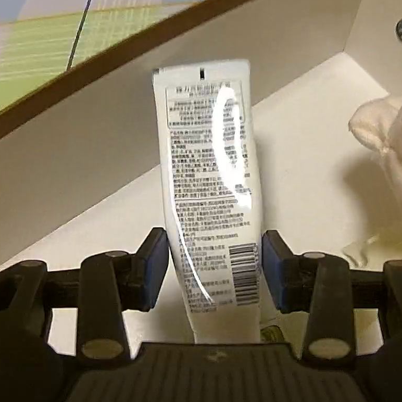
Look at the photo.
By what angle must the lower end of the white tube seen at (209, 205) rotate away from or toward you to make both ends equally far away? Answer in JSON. {"turn": "none", "degrees": 0}
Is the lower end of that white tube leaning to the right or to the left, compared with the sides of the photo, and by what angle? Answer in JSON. {"direction": "right", "degrees": 6}
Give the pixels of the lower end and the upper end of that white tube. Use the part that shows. (224, 345) and (195, 63)
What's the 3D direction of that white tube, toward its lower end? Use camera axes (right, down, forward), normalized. [0.10, 0.99, -0.01]
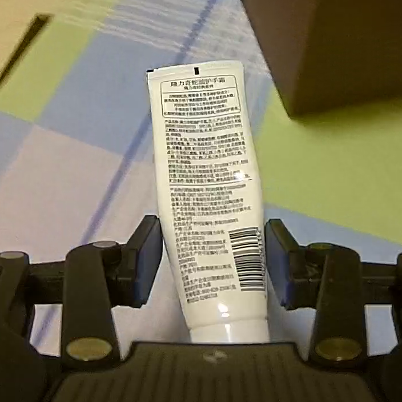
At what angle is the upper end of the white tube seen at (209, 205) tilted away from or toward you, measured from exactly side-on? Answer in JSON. {"direction": "away", "degrees": 13}
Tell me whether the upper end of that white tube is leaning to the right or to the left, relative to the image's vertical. Left.
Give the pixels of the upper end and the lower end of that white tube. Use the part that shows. (189, 63) and (230, 347)
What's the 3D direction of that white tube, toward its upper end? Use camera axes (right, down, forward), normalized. [-0.13, -0.97, 0.21]
